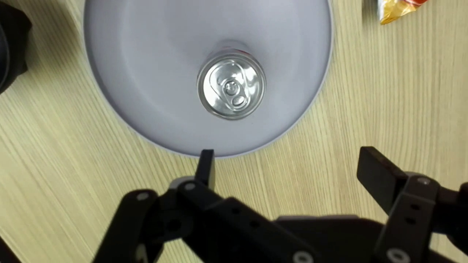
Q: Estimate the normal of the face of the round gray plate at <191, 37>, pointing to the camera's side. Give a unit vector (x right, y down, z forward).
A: x=0.01, y=0.38, z=-0.93
